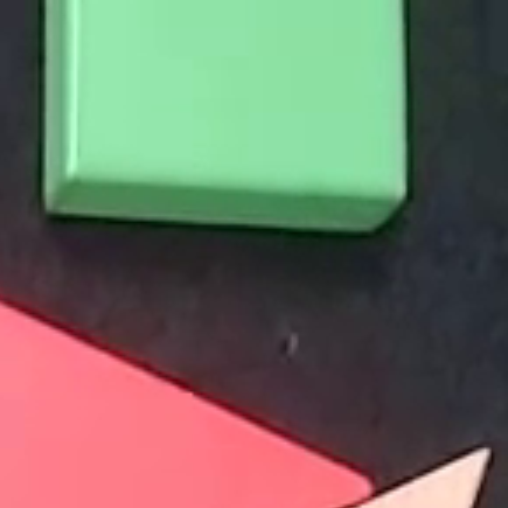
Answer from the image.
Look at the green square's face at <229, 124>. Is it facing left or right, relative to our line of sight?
Right.
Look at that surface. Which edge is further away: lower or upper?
Upper.
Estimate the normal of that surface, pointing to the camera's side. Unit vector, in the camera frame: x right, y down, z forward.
(0.35, -0.38, -0.86)
